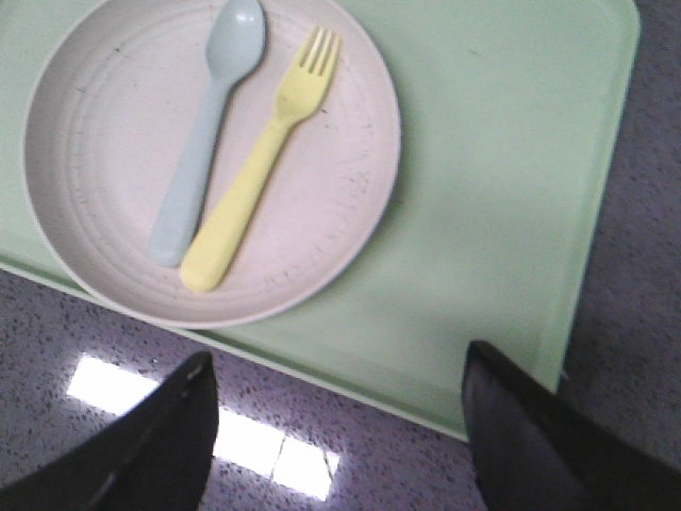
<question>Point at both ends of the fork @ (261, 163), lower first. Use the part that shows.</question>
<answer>(190, 289) and (333, 32)</answer>
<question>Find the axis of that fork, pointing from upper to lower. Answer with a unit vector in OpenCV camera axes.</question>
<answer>(-0.44, 0.88, -0.18)</answer>
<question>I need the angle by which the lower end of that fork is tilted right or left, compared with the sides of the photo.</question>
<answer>Left by 29°.</answer>
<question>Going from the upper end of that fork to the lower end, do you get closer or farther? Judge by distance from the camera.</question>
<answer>Closer.</answer>
